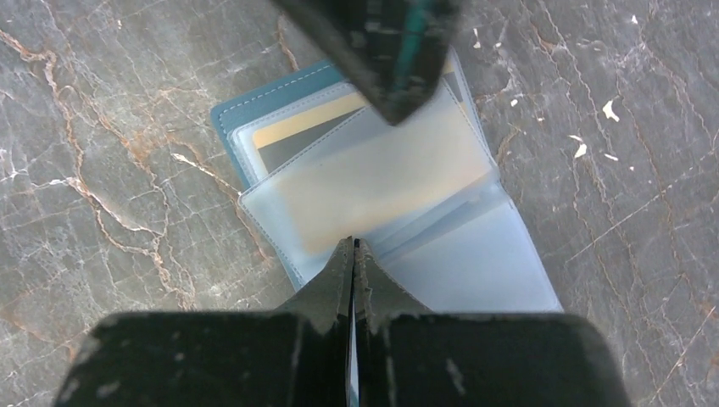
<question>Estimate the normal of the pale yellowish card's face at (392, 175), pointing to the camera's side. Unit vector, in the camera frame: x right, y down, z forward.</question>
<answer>(0.18, 0.06, -0.98)</answer>
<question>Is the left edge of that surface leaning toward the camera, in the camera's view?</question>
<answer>Yes</answer>
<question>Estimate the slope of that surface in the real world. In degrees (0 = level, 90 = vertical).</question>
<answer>1 deg</answer>
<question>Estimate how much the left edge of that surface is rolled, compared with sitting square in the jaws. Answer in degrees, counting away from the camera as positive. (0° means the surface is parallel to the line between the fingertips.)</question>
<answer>-10</answer>
